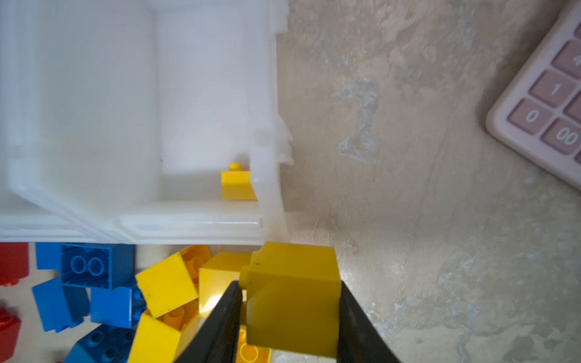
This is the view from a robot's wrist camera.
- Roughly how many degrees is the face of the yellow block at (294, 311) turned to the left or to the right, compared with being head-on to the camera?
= 5 deg left
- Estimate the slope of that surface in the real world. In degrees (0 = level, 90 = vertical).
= 1 deg
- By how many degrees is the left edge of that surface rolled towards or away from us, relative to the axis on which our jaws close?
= 7 deg away
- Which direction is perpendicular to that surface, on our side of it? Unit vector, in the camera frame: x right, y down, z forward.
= [-0.09, 0.02, -1.00]
